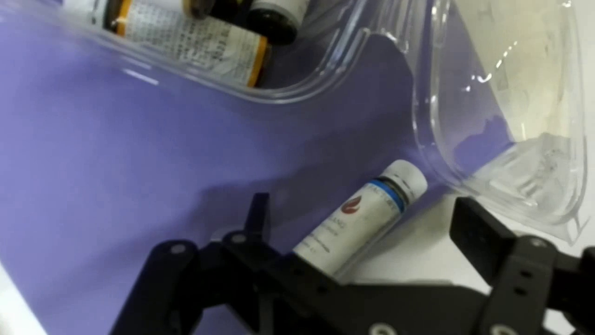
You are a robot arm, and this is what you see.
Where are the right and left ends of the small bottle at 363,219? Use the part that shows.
418,169 and 308,269
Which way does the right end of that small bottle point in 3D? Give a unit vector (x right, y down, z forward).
(0.76, -0.59, 0.28)
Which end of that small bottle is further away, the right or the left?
The right end
